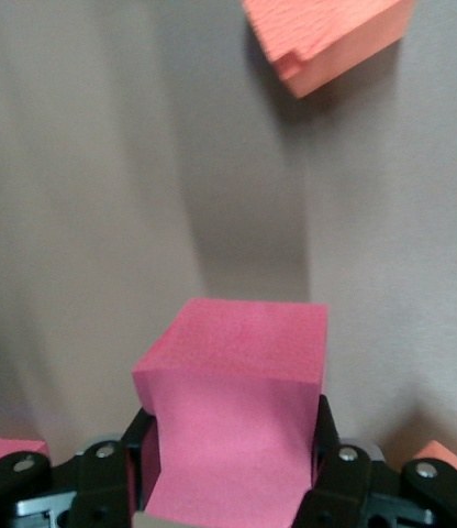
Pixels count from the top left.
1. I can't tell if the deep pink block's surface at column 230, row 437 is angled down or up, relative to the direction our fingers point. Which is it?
Down.
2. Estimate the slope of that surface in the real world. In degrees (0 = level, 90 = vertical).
7°.
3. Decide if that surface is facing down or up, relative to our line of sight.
Down.
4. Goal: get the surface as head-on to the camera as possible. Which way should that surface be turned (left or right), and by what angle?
Turn it 16° right.
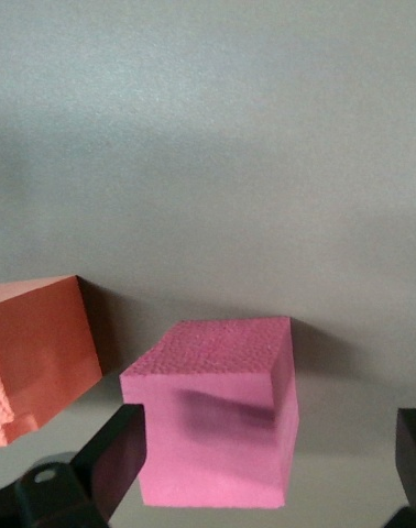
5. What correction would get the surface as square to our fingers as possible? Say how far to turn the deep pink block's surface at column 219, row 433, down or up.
Turn it 7° up.
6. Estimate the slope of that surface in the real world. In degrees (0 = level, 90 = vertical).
2°.
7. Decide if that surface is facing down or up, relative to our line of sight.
Down.
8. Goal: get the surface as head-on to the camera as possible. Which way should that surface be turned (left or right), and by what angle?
Turn it 17° right.
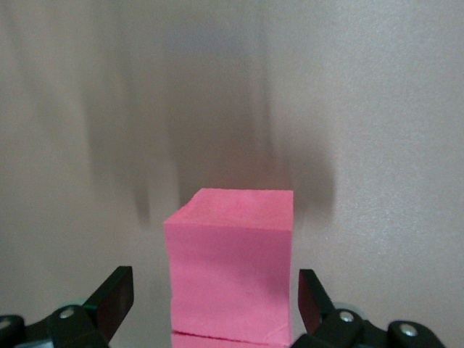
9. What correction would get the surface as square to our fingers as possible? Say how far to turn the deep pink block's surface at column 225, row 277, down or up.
Turn it 7° up.
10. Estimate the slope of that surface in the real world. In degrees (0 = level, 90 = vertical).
3°.
